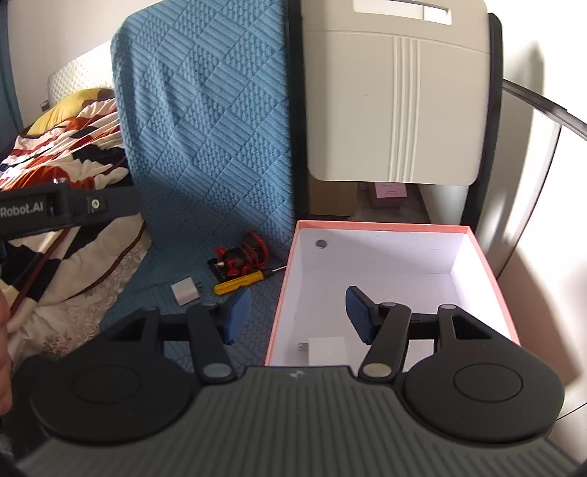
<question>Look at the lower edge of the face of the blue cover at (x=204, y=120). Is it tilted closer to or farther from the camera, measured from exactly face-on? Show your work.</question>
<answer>Normal (right, down, forward): [-0.20, 0.56, -0.80]
Result: farther</answer>
